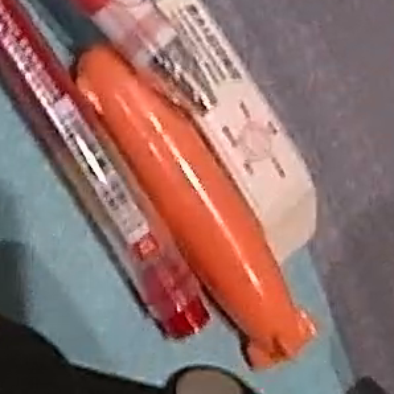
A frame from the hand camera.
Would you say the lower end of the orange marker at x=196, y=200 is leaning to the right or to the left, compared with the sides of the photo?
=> right
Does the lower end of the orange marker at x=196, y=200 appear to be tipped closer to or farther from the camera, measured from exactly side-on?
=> farther
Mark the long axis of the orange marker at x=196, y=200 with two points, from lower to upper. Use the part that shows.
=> x=295, y=355 and x=89, y=48
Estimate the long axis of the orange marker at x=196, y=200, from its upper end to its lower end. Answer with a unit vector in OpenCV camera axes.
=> (0.57, 0.80, 0.18)
